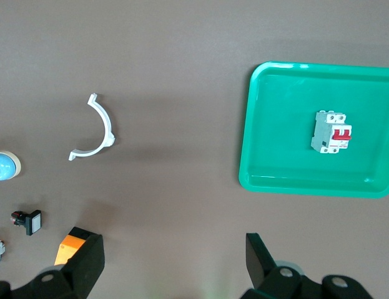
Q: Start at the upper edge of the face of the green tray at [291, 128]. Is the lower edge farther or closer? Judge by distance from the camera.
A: Farther
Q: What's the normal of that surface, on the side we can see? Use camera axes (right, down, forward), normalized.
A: [-0.01, 0.29, -0.96]
